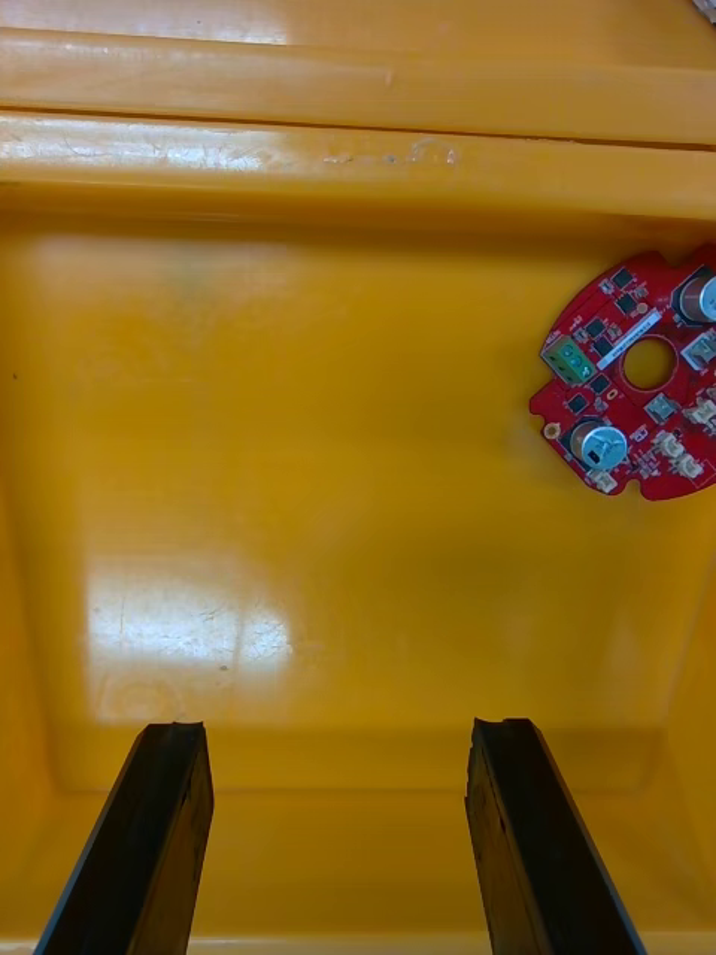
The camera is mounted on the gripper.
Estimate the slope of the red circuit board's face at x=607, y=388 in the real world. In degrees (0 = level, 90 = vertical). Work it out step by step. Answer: Normal (right, down, forward): (-0.09, 0.19, -0.98)
Up: (0.06, 0.37, -0.93)
Result: 13 deg
